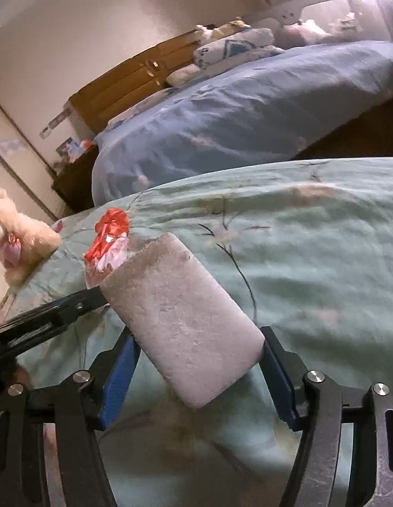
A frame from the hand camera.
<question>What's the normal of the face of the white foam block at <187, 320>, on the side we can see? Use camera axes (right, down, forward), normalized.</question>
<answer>(-0.10, -0.39, -0.92)</answer>
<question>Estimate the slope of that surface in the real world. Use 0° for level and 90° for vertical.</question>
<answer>31 deg</answer>
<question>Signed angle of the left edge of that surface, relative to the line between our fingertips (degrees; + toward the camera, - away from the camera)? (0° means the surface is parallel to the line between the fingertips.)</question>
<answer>-6</answer>
